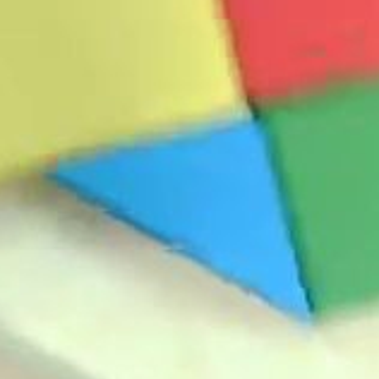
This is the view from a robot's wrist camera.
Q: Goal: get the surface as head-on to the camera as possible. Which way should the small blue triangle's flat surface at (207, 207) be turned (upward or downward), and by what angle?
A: turn it downward by 3°
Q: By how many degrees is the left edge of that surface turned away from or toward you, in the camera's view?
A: 0°
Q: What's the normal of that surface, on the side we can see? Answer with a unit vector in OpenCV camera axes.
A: [-0.01, -0.07, -1.00]
